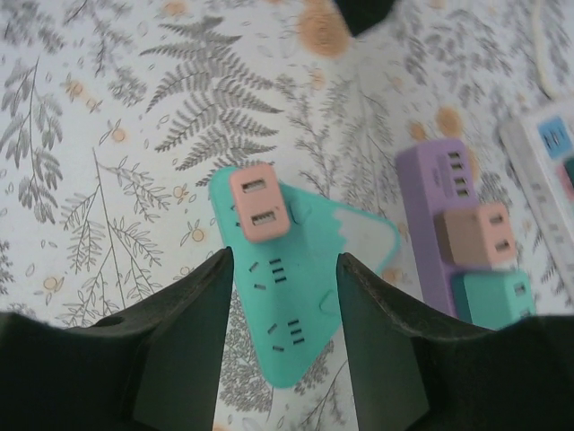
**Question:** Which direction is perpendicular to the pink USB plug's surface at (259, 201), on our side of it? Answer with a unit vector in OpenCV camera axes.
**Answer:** (0.15, -0.10, -0.98)

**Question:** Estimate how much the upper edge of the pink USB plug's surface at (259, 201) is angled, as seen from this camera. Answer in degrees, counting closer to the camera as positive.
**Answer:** -8

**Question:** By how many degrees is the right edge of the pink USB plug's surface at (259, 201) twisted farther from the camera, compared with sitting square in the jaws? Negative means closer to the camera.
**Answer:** 9

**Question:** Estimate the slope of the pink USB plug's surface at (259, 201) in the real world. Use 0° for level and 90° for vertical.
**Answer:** 8 degrees

